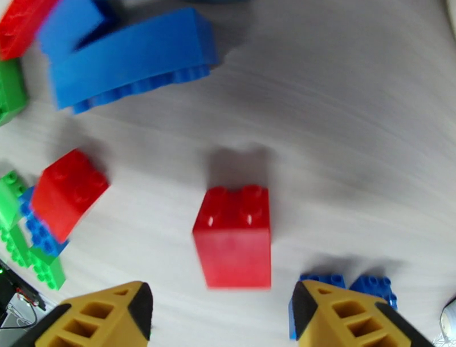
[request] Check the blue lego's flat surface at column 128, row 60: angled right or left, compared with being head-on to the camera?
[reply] left
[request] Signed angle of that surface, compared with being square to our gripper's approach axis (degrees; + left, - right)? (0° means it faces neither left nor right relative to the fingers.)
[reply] 7
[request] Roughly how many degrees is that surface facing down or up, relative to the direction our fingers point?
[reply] 1° down
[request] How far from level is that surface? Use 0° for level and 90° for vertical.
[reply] 1°
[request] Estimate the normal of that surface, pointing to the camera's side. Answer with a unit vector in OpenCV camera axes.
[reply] (-0.12, 0.46, -0.88)
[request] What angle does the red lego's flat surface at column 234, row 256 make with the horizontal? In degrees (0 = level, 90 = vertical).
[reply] 2°
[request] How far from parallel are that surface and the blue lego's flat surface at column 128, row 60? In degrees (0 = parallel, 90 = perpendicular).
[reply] 3°
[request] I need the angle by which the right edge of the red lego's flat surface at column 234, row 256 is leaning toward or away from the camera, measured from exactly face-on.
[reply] 6° toward the camera
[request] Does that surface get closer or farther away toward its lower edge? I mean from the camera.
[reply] farther away
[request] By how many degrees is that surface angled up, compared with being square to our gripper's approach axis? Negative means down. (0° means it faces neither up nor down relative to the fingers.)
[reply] 2
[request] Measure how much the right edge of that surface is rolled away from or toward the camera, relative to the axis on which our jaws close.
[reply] 6° toward the camera
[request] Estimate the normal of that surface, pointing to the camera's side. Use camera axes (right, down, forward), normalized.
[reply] (-0.10, 0.41, -0.90)
